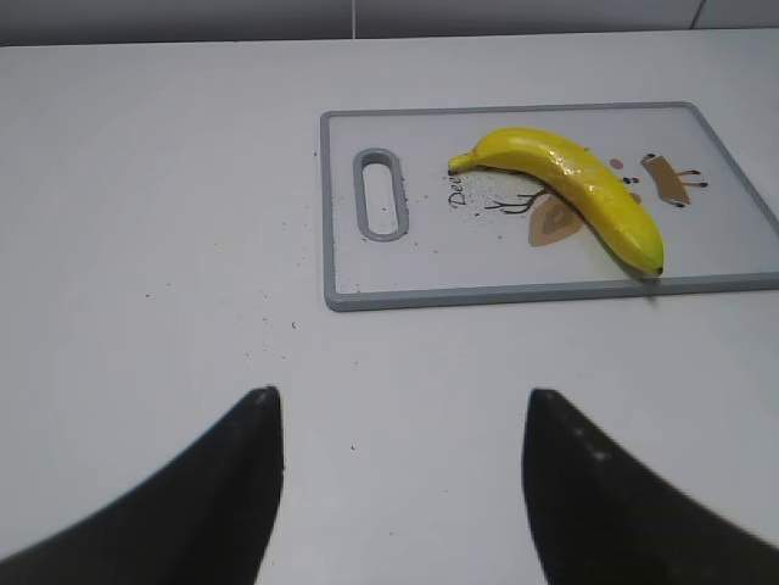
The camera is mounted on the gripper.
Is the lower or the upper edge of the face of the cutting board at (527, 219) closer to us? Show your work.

Normal (right, down, forward): x=0.04, y=-0.62, z=-0.78
Result: the lower edge

